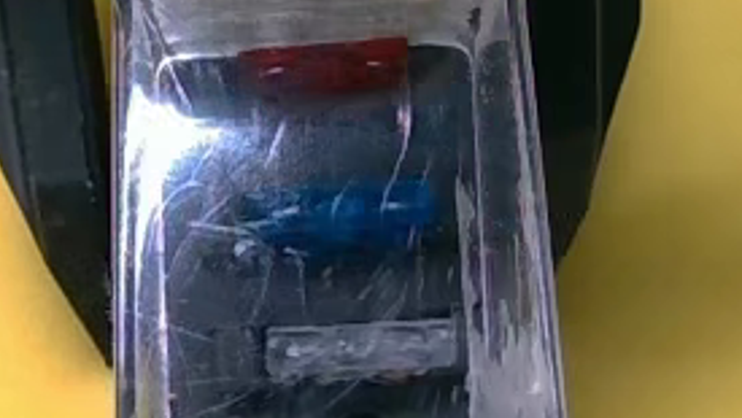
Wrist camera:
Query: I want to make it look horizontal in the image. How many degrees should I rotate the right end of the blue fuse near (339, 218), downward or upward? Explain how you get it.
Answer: Ends: right (435, 217); left (244, 220)
Result: turn it 1° down
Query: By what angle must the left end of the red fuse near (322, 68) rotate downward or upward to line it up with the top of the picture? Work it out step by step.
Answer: Ends: left (239, 75); right (406, 62)
Result: turn it 4° up
